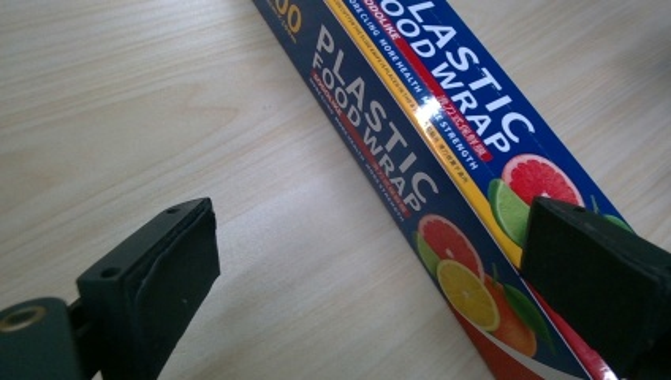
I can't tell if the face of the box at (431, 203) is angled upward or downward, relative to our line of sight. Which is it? Down.
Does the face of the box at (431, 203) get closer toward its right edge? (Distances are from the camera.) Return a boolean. True
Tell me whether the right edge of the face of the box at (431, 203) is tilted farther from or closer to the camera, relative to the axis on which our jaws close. Closer.
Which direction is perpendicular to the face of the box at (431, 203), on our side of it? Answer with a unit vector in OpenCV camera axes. [-0.83, 0.41, -0.39]
